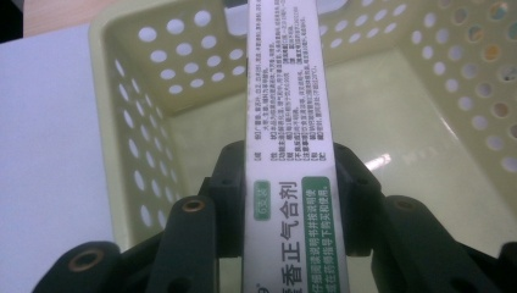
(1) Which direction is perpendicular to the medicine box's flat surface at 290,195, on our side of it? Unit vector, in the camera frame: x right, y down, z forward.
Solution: [-0.06, -0.39, -0.92]
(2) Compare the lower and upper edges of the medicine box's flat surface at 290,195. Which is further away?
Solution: Upper
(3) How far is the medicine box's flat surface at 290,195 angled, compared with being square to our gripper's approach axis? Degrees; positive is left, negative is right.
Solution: 4
